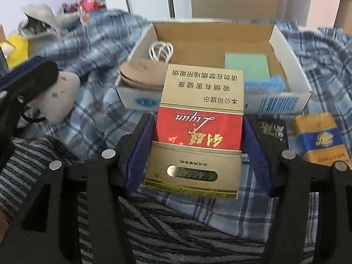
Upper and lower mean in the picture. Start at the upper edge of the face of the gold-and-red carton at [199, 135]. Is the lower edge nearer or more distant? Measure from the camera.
Nearer
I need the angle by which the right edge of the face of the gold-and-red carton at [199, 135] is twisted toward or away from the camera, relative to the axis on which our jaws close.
Toward by 4°
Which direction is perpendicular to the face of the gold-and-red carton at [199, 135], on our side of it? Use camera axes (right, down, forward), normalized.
x=-0.15, y=-0.25, z=-0.96
